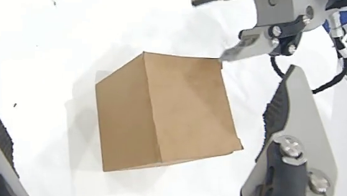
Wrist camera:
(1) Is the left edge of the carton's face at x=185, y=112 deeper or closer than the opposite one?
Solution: Closer
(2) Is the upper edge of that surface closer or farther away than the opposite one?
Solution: Farther away
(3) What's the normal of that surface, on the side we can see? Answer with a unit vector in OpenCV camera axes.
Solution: x=0.59, y=-0.29, z=-0.75
